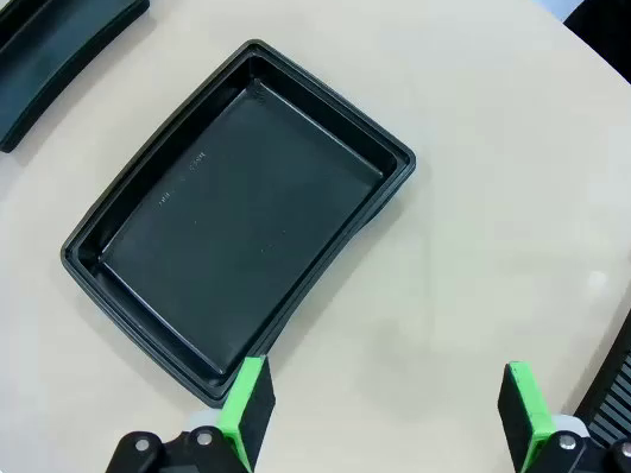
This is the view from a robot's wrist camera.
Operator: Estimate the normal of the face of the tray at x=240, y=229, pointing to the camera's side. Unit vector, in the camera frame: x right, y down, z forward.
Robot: (0.01, -0.18, -0.98)
